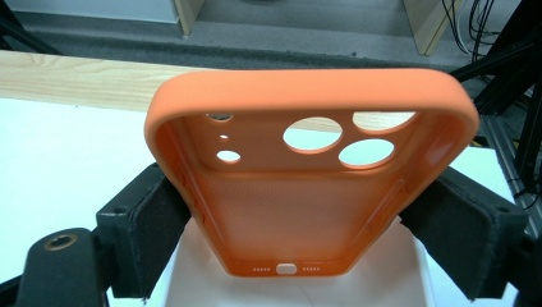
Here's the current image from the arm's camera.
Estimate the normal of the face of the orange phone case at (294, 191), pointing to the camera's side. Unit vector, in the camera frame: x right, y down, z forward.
[-0.01, 0.77, -0.64]

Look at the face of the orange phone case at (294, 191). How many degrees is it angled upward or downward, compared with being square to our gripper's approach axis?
32° down.

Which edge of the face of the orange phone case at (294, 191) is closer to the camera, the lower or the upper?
Upper.

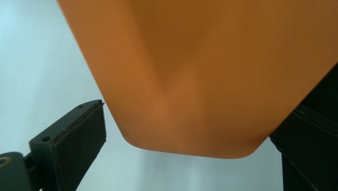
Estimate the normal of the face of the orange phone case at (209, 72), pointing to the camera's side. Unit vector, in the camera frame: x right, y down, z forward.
[-0.12, 0.75, -0.65]

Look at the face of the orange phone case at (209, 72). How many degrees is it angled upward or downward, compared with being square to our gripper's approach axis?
32° down.

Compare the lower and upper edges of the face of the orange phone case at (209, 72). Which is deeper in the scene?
Lower.

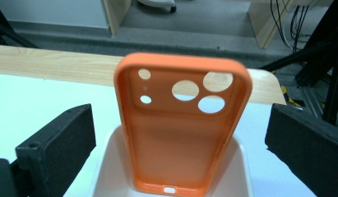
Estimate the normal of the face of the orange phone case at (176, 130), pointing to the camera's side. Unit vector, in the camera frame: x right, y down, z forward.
[-0.09, 0.63, -0.77]

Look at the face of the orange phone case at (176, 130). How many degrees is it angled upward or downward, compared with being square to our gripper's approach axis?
22° down.

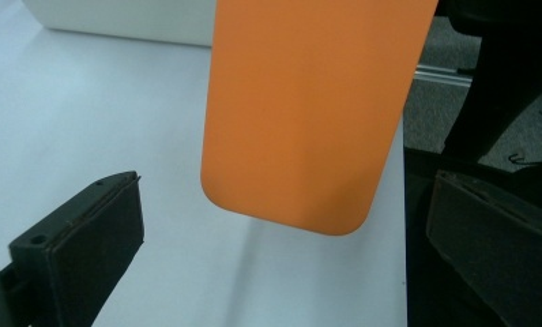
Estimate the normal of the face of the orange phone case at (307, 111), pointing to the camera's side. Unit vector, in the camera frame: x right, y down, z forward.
[-0.16, 0.35, -0.92]

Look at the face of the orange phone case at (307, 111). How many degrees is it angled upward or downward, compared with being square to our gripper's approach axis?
4° down.

